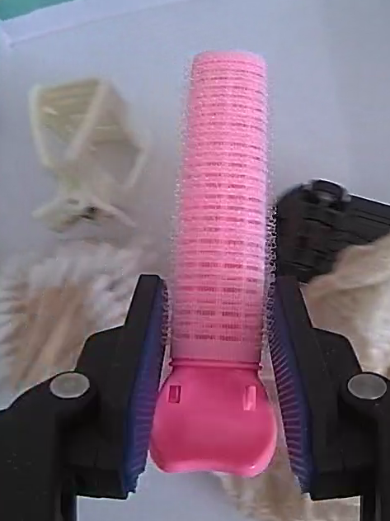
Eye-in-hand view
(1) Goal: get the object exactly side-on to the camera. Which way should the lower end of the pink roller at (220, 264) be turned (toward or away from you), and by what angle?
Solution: Turn it away from me by 10°.
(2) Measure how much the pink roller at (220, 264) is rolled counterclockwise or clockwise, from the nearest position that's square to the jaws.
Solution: CW by 2°.
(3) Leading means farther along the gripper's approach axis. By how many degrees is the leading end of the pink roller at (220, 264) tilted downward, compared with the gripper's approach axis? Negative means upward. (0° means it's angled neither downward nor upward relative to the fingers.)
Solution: -55
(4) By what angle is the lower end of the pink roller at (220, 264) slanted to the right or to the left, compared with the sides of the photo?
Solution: Left by 2°.
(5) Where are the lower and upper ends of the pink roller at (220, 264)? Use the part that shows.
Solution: (213, 474) and (225, 51)
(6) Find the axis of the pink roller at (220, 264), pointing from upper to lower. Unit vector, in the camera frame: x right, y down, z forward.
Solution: (-0.04, 0.99, -0.14)
